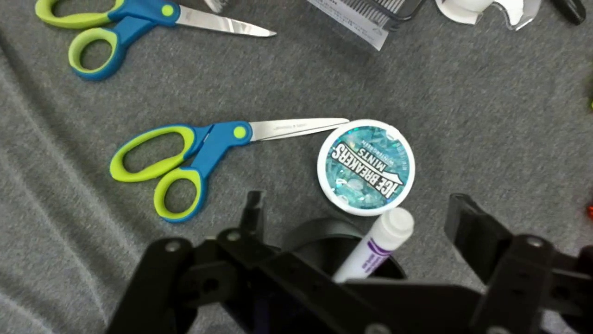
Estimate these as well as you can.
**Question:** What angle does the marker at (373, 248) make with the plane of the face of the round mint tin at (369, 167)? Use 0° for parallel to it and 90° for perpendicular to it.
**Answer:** 45 degrees

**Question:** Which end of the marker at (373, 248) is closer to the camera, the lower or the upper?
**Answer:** upper

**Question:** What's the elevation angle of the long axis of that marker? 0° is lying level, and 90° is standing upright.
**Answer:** 46 degrees

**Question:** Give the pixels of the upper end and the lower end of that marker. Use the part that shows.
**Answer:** (408, 212) and (338, 285)

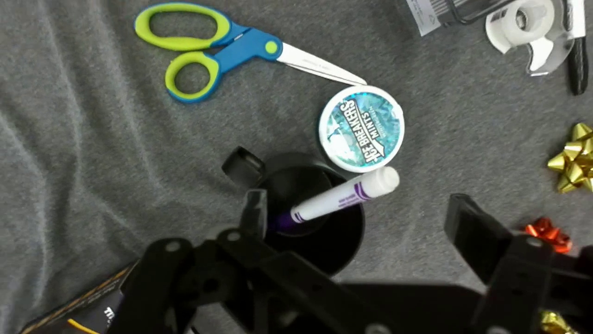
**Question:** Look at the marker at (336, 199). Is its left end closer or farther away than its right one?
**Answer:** farther away

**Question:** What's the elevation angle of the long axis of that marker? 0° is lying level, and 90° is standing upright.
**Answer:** 49 degrees

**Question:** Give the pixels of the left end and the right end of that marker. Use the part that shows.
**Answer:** (276, 224) and (398, 173)

